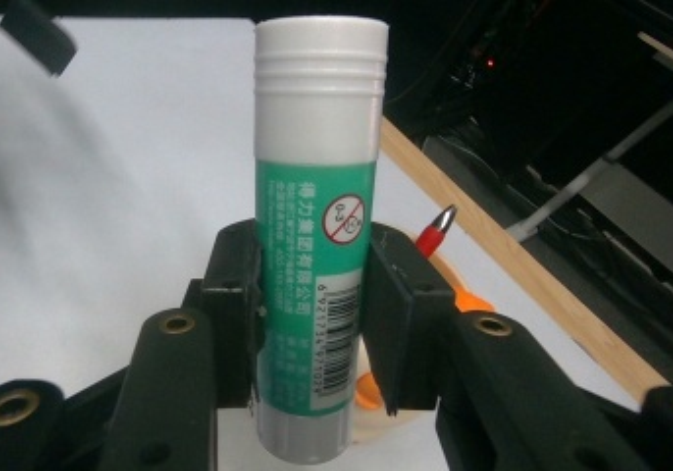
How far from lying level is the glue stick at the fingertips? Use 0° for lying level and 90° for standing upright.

52°

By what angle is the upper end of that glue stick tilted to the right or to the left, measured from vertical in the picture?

2° to the right

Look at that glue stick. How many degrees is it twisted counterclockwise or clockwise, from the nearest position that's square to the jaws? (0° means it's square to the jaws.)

0°

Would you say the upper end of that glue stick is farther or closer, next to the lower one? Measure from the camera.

closer

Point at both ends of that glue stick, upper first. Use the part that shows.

(319, 16) and (303, 464)

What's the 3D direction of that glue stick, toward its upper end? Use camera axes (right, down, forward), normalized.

[0.05, -0.96, -0.28]

